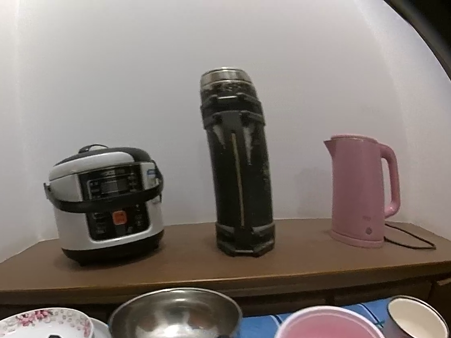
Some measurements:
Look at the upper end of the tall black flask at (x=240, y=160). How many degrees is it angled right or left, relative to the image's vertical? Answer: left by 8 degrees
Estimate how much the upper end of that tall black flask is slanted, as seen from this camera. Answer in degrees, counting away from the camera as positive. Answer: 4
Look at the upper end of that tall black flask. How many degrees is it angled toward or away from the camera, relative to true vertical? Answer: away by 2 degrees
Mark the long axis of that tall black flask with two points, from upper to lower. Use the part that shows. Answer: (x=221, y=67) and (x=246, y=256)
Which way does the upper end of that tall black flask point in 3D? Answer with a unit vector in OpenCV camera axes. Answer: (-0.09, -1.00, 0.03)
